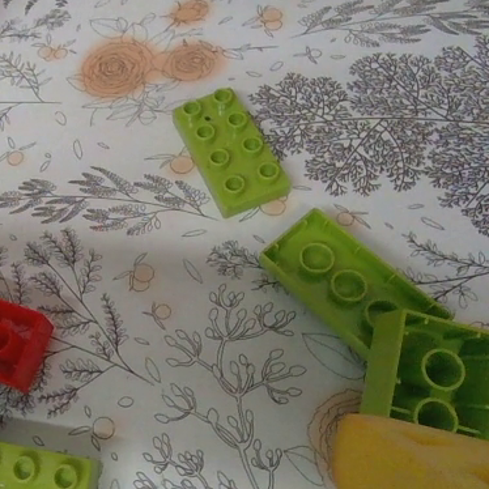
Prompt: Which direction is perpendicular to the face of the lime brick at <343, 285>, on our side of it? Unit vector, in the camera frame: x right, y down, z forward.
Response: x=0.00, y=-0.40, z=-0.92

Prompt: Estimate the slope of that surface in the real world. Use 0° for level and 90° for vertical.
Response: 4°

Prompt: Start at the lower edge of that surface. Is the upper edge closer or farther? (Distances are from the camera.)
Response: farther

